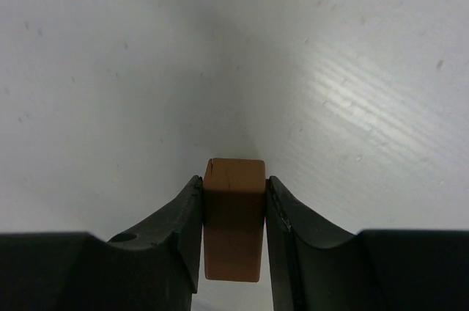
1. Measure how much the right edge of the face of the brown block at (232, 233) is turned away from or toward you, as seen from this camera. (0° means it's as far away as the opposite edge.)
7° toward me.
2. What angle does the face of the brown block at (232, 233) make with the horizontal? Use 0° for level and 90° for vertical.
12°.
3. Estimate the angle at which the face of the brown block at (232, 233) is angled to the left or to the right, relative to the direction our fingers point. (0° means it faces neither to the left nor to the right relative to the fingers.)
4° to the left.
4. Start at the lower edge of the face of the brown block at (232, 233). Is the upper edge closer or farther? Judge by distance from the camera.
Closer.
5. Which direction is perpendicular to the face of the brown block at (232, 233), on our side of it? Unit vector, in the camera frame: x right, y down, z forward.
(-0.07, 0.55, -0.83)
